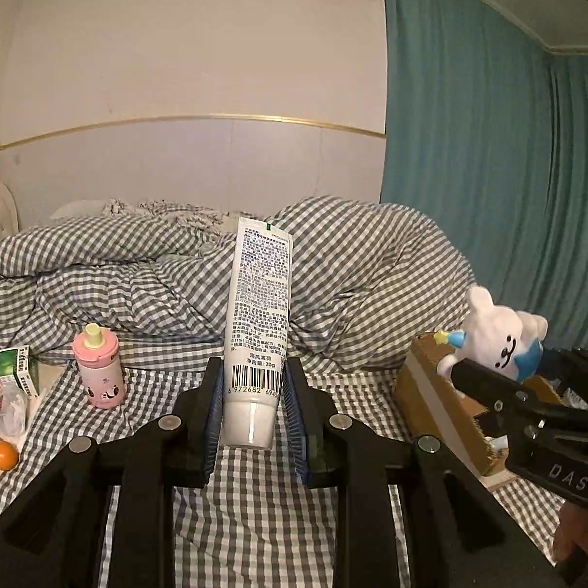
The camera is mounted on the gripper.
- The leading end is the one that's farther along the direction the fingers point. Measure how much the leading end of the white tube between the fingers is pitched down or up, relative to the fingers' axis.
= Up by 44 degrees.
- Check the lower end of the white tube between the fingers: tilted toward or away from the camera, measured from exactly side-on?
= Toward the camera.
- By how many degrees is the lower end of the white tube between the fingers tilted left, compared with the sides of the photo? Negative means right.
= 5
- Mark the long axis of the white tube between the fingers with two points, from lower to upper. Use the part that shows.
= x=247, y=447 and x=266, y=219
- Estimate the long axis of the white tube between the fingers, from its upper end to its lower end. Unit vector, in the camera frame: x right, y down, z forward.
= (-0.01, 0.87, -0.50)
